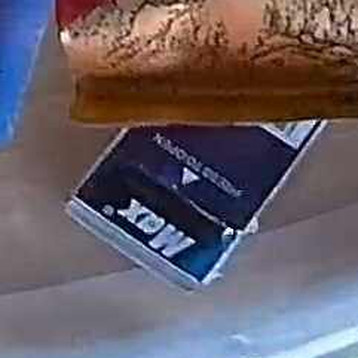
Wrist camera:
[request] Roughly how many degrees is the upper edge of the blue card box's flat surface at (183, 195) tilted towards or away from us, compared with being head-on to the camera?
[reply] 0 deg.
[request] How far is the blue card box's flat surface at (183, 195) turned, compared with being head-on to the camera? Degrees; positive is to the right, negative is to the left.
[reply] 3
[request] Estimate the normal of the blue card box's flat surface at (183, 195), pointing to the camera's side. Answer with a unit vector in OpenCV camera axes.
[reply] [0.05, -0.03, -1.00]
